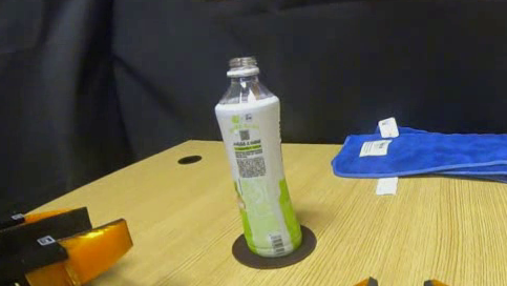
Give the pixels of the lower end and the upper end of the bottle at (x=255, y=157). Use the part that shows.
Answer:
(x=280, y=256) and (x=241, y=57)
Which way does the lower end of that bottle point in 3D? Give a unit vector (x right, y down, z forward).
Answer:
(0.16, 0.97, 0.20)
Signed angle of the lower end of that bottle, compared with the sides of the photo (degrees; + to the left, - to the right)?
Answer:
-11
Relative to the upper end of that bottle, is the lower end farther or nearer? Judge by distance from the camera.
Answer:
farther
